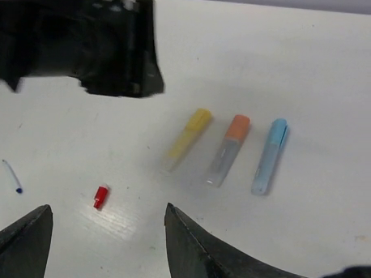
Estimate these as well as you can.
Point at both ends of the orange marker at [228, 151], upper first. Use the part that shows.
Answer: [245, 116] and [211, 185]
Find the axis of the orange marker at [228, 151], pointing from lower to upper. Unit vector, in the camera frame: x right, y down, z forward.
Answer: (0.43, -0.84, 0.32)
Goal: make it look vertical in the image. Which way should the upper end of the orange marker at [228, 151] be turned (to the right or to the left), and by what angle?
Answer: Turn it left by 27 degrees.
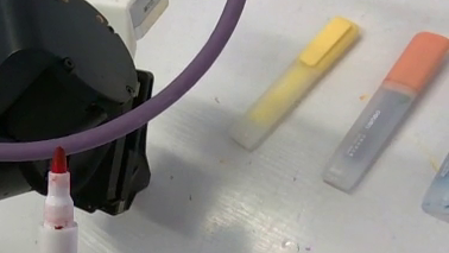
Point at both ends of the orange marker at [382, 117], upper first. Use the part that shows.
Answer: [442, 35] and [333, 186]
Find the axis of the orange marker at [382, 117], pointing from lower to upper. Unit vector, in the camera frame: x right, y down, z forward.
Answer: (0.52, -0.83, 0.18)
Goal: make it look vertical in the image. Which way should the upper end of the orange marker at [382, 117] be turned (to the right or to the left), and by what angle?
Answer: Turn it left by 36 degrees.
